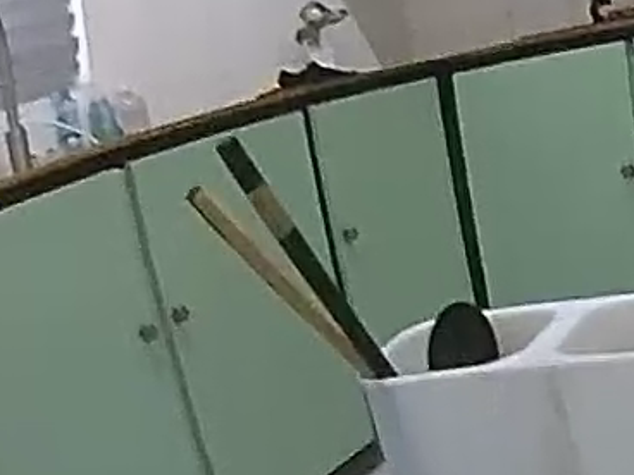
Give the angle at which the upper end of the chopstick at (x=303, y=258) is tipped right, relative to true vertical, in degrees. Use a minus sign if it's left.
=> -21
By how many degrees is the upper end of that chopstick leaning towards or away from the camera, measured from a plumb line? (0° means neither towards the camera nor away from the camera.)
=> 13° towards
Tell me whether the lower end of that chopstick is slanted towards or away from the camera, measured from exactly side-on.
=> away
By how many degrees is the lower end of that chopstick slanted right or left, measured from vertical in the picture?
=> 34° right
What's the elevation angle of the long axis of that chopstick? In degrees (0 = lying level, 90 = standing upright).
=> 66°
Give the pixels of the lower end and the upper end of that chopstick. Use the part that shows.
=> (x=388, y=378) and (x=223, y=137)
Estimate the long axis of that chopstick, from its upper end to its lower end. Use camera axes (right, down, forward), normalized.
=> [0.55, 0.77, 0.31]
